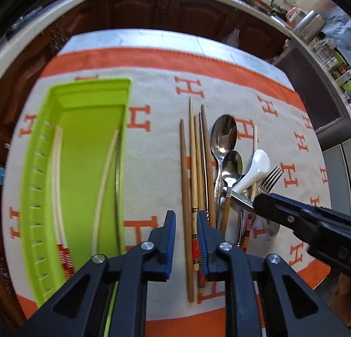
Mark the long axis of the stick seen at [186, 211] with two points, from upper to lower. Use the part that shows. [181, 119] and [191, 302]
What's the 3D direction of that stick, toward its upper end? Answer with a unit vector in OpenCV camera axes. x=-0.04, y=-0.96, z=0.29
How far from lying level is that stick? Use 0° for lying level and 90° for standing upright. 0 deg
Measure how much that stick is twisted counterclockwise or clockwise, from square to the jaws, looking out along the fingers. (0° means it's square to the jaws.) 4 deg counterclockwise
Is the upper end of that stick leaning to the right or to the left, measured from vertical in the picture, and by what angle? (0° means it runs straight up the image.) 3 deg to the left
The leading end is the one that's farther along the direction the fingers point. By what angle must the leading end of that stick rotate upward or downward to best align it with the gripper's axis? Turn it 60 deg downward
